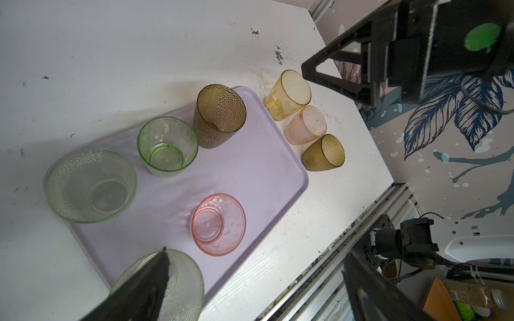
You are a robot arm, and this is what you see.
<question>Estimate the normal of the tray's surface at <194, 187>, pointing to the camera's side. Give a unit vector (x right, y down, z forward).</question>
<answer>(0.46, -0.31, -0.83)</answer>
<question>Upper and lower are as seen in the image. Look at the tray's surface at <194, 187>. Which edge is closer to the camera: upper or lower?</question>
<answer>Lower.</answer>
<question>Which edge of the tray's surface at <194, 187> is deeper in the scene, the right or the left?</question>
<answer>Right.</answer>
